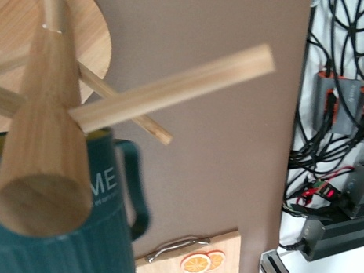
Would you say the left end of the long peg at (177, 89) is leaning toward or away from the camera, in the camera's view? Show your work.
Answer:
Ends: left (75, 124); right (273, 57)
Axis, right to left (right, down, forward): x=-0.91, y=0.31, z=0.27
Result: Away from the camera.
